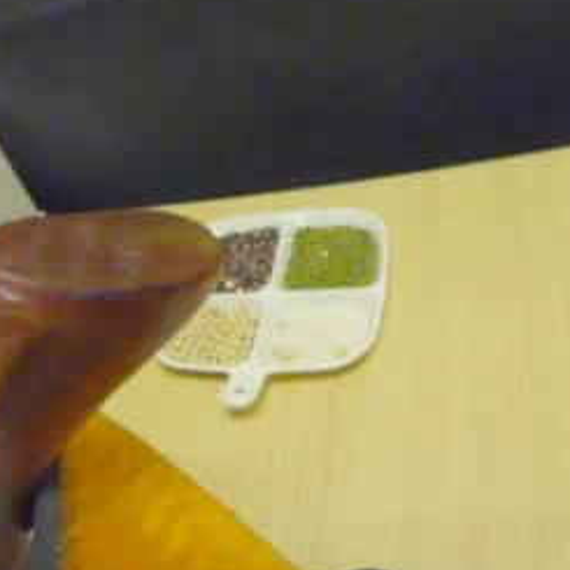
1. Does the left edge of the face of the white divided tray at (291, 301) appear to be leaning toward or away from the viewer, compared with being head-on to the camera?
away
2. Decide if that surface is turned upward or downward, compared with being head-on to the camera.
up
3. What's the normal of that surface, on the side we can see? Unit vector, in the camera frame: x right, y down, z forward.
x=-0.20, y=-0.67, z=-0.71
